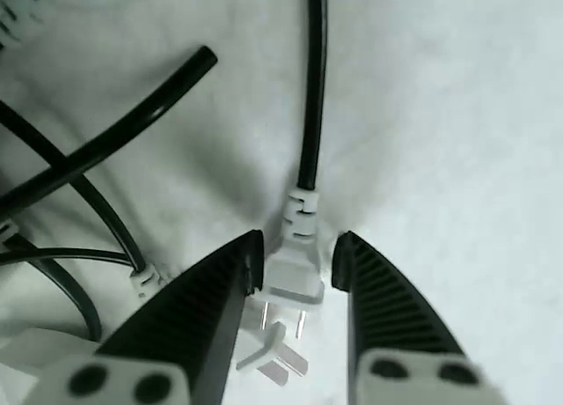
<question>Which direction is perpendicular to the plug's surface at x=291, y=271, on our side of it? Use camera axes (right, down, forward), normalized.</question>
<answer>(-0.10, 0.29, -0.95)</answer>
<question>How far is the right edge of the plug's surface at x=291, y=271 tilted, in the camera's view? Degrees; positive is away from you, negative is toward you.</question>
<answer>-5</answer>
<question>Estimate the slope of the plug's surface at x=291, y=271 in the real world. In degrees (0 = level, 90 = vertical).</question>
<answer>14 degrees</answer>
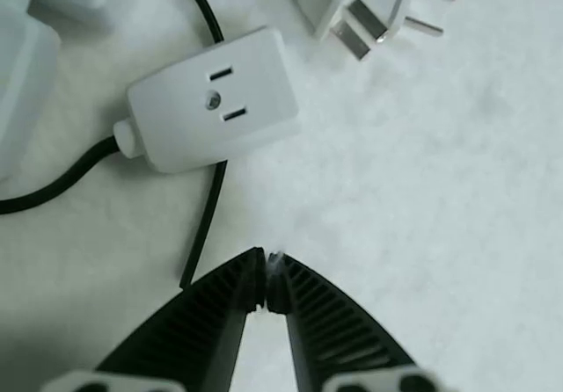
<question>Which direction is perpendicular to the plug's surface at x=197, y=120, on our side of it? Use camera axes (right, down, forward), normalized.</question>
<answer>(-0.06, 0.03, -1.00)</answer>
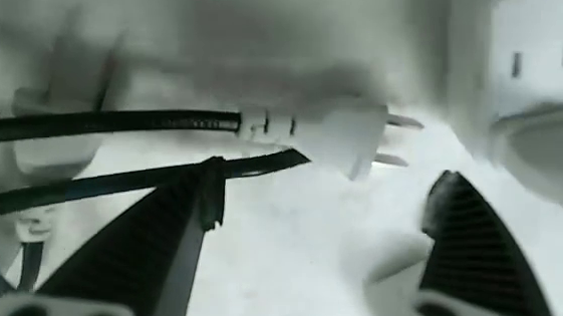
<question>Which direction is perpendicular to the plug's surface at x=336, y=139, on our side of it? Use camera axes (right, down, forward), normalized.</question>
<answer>(0.19, 0.41, -0.89)</answer>
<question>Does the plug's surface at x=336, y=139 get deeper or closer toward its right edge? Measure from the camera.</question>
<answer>Deeper</answer>
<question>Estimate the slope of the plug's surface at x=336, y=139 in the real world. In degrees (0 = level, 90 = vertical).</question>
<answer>4 degrees</answer>
